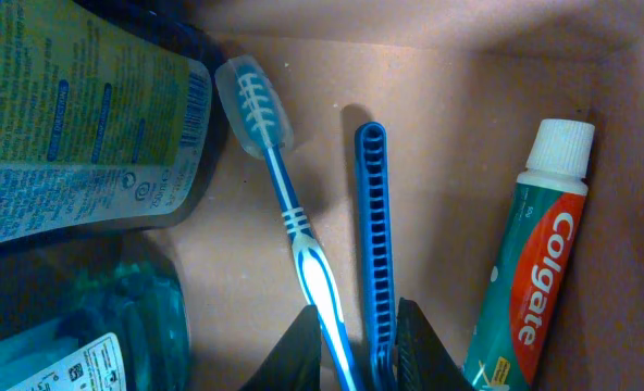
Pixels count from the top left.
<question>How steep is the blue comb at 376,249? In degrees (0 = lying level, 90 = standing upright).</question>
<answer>2°</answer>
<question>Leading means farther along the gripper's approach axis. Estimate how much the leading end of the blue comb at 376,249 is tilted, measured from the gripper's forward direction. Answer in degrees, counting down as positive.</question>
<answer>-71</answer>
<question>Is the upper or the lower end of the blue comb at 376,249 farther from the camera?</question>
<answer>lower</answer>
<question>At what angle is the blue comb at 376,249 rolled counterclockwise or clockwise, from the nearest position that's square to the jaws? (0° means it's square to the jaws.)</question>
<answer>counterclockwise by 4°</answer>
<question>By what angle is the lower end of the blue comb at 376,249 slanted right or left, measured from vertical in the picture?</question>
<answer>right by 3°</answer>
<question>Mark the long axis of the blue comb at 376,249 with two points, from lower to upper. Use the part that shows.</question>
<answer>384,390 and 368,122</answer>
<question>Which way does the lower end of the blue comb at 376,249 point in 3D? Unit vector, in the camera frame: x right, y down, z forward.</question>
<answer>[0.07, 0.99, 0.10]</answer>
